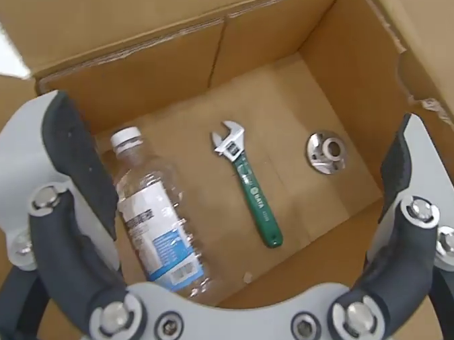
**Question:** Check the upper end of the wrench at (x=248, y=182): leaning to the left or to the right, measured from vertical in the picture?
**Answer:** left

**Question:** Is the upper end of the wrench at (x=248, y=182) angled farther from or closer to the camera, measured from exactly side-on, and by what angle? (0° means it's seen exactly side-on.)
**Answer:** 1 degree farther

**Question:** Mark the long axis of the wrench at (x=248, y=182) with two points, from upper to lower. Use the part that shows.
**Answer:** (x=222, y=122) and (x=277, y=247)

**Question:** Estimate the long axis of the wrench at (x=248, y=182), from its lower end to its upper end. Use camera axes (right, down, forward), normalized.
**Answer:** x=-0.40, y=-0.91, z=0.07

